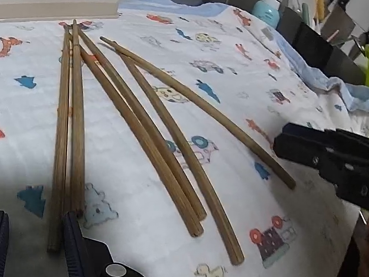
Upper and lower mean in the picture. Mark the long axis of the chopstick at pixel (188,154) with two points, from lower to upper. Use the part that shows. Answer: (239,264) and (120,52)
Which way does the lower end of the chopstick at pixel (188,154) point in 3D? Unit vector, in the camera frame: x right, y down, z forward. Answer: (0.47, 0.73, -0.50)
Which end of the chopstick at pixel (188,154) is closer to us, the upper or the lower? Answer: lower
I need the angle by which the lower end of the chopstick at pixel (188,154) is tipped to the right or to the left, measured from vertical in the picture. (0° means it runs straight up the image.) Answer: right by 29°
